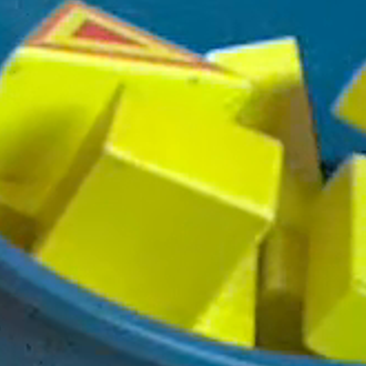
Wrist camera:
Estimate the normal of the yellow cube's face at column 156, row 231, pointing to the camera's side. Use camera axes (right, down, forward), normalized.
x=-0.07, y=0.56, z=-0.83

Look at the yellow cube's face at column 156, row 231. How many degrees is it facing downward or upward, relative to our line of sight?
Downward by 35°

